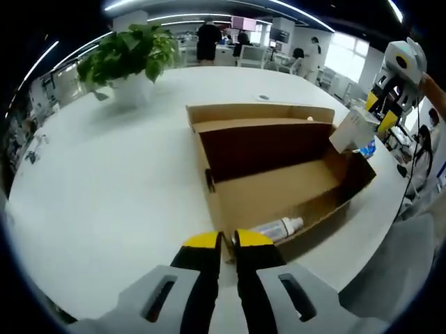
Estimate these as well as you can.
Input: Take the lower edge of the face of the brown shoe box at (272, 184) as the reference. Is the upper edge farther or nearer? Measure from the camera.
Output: farther
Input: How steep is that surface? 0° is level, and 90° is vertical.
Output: 3 deg
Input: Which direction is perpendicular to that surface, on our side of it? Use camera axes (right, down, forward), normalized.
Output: [0.07, -0.60, -0.80]
